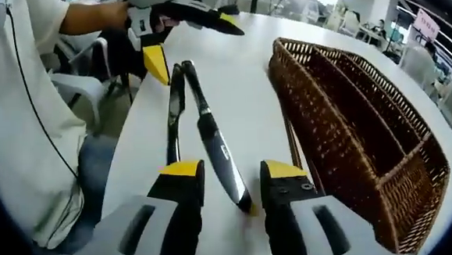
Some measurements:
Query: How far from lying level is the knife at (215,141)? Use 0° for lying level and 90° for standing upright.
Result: 0°.
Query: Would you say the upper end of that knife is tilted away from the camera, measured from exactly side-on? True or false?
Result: True.
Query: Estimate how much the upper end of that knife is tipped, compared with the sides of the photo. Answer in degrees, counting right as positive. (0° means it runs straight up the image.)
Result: -21
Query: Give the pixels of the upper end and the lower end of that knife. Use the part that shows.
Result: (187,60) and (248,217)
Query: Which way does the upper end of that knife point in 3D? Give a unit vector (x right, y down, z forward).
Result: [-0.34, -0.75, 0.57]
